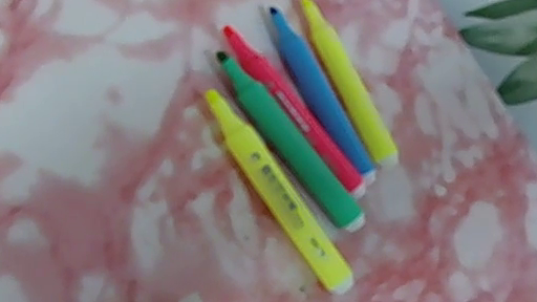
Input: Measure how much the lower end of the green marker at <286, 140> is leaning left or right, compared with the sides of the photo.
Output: Right by 38°.
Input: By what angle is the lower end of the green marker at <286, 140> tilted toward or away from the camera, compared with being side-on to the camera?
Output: Away by 5°.
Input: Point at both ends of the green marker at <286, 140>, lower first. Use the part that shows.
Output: <357, 228> and <217, 51>
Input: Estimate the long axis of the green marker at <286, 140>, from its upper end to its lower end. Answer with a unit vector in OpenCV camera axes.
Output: x=0.63, y=0.77, z=0.08
